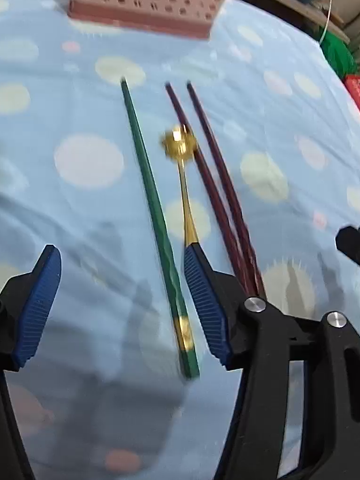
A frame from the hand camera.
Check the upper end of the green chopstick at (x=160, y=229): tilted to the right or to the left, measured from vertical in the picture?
left
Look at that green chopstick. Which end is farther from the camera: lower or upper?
upper
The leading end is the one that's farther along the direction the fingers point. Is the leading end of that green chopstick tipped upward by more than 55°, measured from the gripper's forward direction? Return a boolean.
false
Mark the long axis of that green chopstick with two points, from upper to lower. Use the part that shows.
(x=122, y=79) and (x=192, y=378)
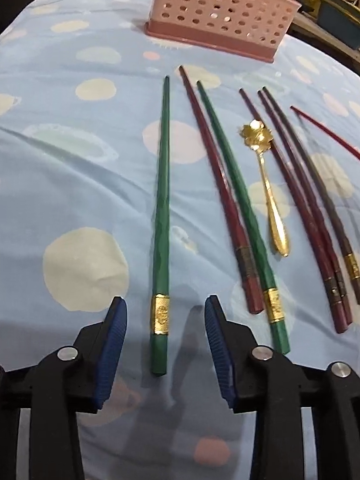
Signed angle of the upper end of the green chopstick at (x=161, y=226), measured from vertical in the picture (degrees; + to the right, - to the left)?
2
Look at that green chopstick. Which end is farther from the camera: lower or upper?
upper
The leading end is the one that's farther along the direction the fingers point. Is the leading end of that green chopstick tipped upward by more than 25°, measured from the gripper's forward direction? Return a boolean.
true
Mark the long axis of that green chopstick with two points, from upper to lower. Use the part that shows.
(x=166, y=76) and (x=157, y=377)
